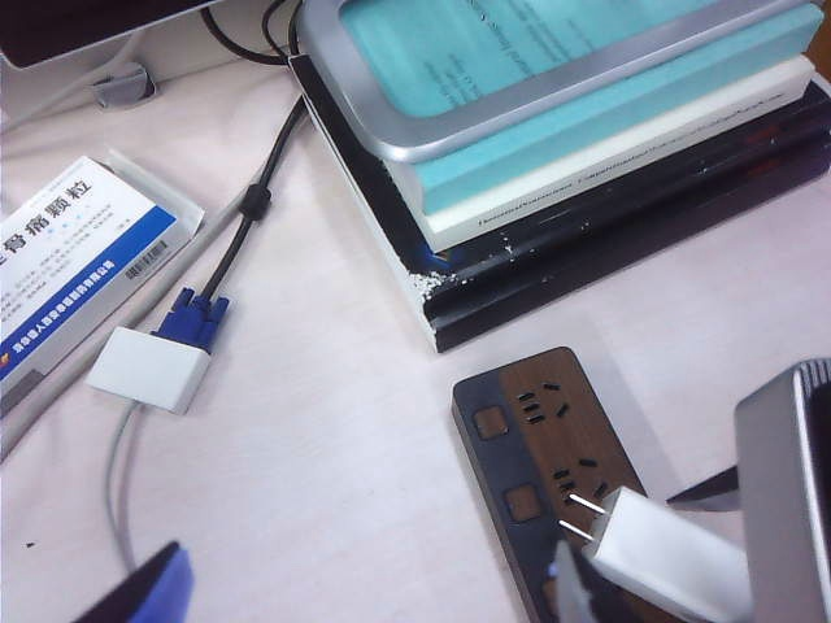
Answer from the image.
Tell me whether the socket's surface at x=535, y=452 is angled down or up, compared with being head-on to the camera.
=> Up
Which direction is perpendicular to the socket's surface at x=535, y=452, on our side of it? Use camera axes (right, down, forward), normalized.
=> (-0.07, -0.45, -0.89)
